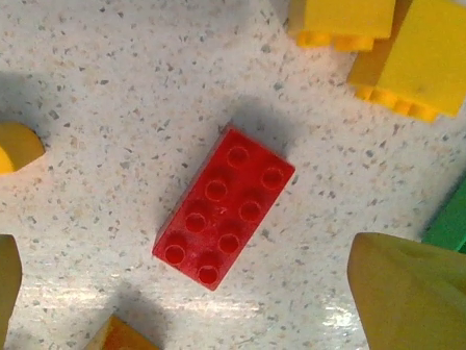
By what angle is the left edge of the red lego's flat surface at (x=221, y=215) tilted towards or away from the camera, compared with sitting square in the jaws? 2° away
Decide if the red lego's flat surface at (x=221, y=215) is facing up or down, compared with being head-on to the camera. down
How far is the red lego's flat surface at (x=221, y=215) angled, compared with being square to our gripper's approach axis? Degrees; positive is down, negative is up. -22
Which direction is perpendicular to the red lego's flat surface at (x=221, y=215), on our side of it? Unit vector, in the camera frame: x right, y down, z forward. (0.09, 0.25, -0.97)
